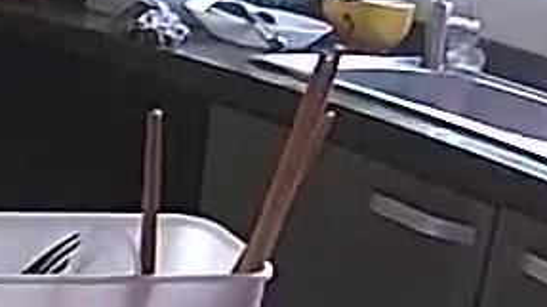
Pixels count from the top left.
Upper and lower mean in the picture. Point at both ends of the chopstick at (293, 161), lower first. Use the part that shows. (247, 276) and (336, 45)
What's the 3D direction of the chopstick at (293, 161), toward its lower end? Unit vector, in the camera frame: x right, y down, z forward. [-0.36, 0.89, 0.28]
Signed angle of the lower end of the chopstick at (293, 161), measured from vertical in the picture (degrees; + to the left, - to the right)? 21
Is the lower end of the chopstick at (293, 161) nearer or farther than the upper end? Farther.
